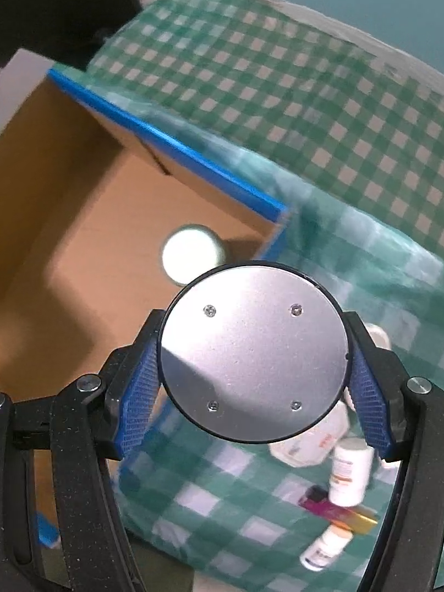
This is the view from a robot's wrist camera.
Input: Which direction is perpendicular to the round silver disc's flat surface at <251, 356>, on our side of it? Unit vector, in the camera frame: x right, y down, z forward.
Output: [-0.10, 0.08, -0.99]
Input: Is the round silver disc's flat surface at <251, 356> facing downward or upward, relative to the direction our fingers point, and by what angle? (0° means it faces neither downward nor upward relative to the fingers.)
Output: 21° up
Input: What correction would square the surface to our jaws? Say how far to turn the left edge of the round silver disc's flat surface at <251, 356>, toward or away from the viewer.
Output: Turn it 1° toward the viewer
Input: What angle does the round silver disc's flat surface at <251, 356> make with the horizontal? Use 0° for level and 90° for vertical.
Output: 7°
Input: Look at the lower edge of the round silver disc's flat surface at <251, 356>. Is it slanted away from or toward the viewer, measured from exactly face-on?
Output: Away
